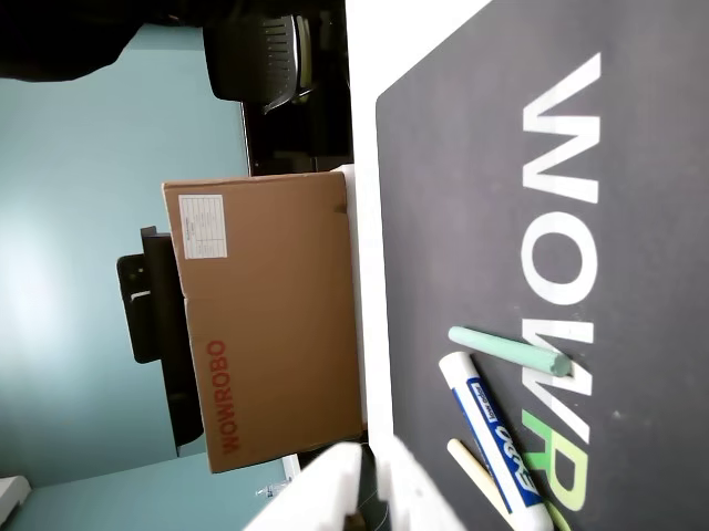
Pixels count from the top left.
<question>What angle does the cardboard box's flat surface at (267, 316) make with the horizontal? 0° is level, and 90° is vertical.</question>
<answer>88°</answer>
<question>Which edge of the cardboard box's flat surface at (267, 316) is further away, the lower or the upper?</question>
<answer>The lower edge</answer>
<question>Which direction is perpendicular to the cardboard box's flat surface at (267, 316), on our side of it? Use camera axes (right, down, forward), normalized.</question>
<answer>[0.26, 0.20, -0.94]</answer>
